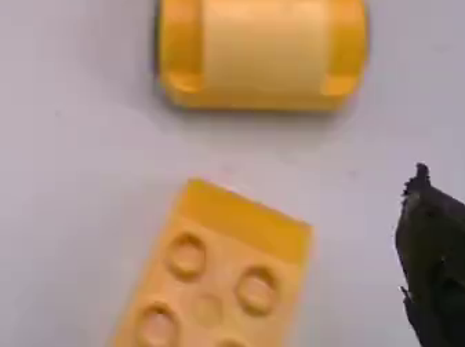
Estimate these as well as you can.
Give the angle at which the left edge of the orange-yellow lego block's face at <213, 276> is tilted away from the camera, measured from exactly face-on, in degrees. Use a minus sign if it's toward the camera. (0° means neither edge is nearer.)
-2
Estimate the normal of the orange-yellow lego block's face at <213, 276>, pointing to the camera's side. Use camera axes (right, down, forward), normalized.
x=0.07, y=-0.26, z=-0.96
